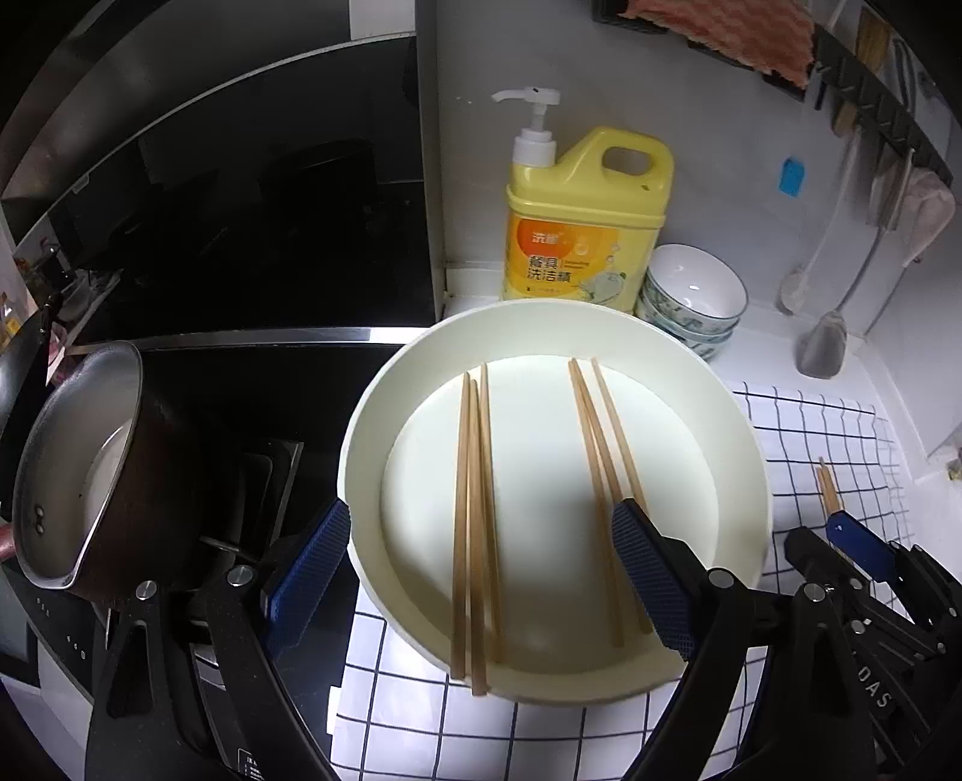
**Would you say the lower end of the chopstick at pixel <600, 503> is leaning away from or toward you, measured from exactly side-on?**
toward me

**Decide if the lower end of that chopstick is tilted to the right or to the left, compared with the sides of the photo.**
to the right

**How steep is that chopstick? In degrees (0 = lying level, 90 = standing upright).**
1°

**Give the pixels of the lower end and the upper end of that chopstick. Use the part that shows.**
<617, 647> and <571, 359>

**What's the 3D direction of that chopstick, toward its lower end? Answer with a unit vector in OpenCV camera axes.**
[0.02, 0.79, -0.61]

